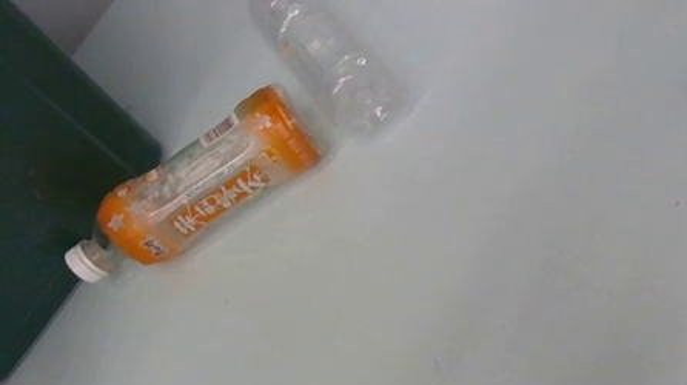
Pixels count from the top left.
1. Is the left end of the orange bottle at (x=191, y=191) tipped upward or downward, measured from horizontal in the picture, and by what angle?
35° downward
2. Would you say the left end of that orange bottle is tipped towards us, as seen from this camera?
no
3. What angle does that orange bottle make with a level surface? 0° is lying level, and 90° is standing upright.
1°
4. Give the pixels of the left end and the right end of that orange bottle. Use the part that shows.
(x=74, y=272) and (x=300, y=116)
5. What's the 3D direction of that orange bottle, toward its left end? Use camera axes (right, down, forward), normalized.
[-0.82, 0.57, 0.08]
